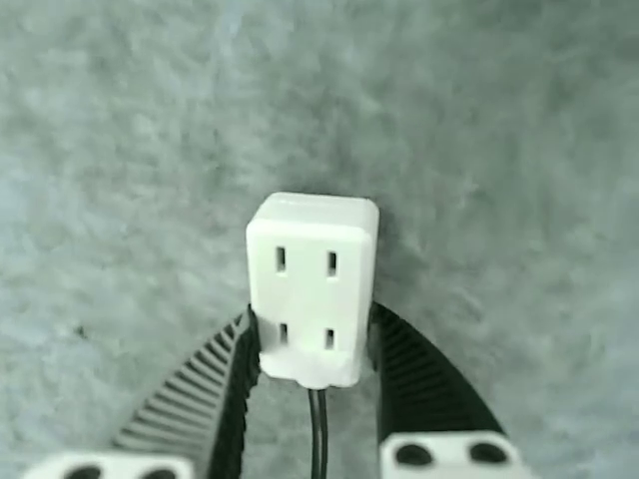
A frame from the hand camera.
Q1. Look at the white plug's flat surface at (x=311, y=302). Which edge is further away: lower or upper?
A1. the lower edge

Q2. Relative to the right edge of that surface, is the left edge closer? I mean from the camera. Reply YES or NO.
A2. NO

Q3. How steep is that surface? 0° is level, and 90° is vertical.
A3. 12 degrees

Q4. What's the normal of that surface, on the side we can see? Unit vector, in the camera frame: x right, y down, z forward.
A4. x=-0.17, y=0.49, z=-0.85

